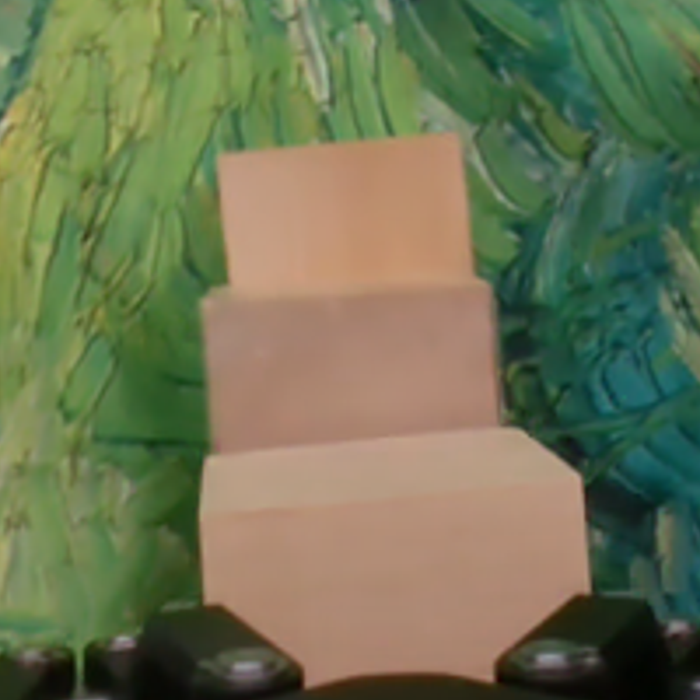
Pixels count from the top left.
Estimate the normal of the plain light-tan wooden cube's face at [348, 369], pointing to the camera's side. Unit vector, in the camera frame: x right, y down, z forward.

x=0.02, y=-0.02, z=-1.00

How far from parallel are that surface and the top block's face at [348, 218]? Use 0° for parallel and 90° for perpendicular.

4°

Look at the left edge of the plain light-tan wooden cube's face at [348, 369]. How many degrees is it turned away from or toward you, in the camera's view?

toward by 1°

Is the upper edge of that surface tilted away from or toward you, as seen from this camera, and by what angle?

away by 1°

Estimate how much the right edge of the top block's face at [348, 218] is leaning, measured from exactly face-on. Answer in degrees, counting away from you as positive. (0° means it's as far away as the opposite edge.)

1

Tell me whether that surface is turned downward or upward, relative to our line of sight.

up

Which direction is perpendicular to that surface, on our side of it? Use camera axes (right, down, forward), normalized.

x=0.02, y=-0.09, z=-1.00

